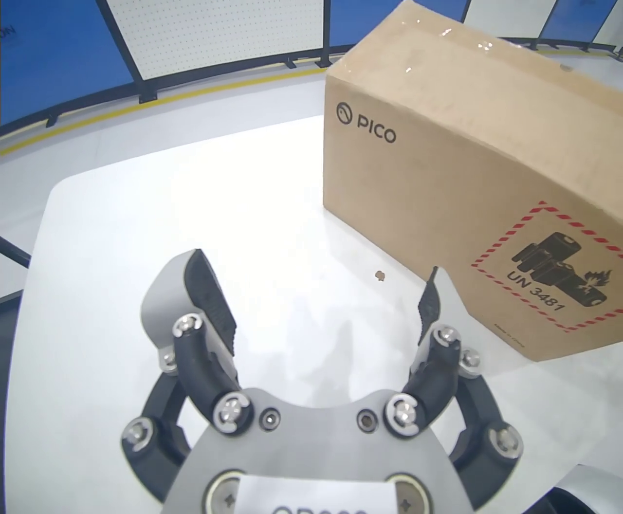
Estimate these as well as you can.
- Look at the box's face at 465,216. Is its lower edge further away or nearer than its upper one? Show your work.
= Normal (right, down, forward): (-0.71, 0.61, -0.36)
Result: Further away.
